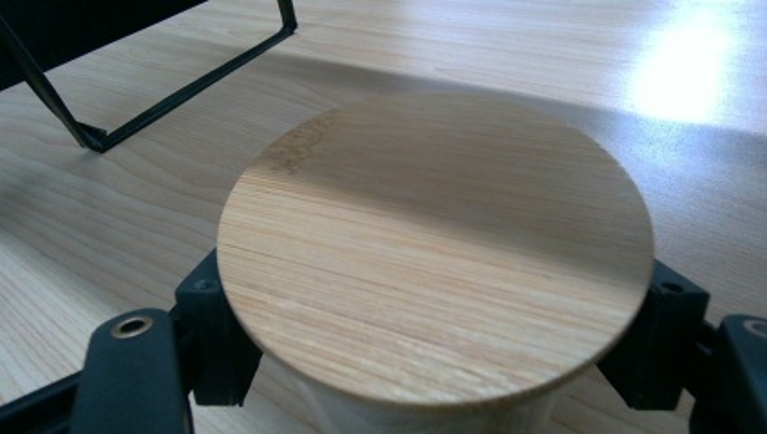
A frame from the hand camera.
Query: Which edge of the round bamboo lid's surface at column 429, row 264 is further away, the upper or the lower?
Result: the upper edge
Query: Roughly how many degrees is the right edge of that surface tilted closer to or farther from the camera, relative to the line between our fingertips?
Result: closer to the camera by 6°
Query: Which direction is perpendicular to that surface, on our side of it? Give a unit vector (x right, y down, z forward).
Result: [-0.09, -0.69, -0.72]
